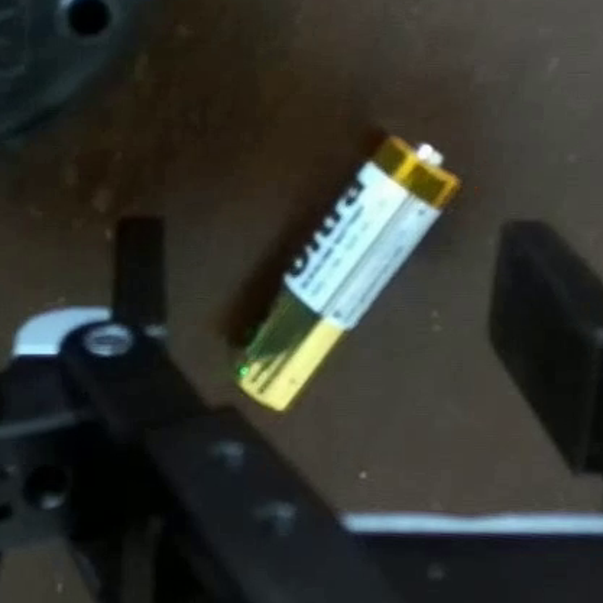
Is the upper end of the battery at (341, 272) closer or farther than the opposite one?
closer

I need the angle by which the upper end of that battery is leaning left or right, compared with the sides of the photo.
right by 35 degrees

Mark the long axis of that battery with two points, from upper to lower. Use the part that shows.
(430, 146) and (252, 397)

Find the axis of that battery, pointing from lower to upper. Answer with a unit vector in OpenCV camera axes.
[0.56, -0.80, -0.20]

